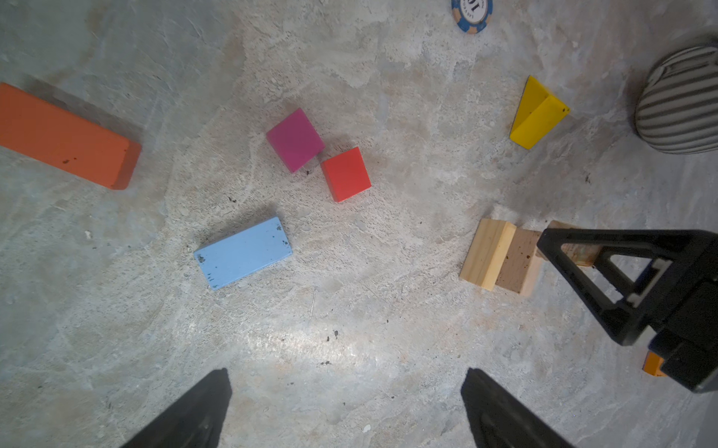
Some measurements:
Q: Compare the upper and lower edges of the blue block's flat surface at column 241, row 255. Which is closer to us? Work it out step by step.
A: Normal (right, down, forward): x=0.32, y=0.09, z=-0.94
Result: Upper.
